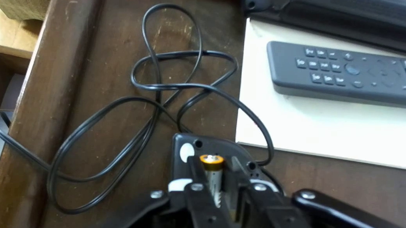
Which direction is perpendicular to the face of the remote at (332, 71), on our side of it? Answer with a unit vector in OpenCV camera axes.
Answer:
(0.23, -0.51, -0.83)
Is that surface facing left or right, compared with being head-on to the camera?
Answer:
right
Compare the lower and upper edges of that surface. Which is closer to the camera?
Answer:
the lower edge
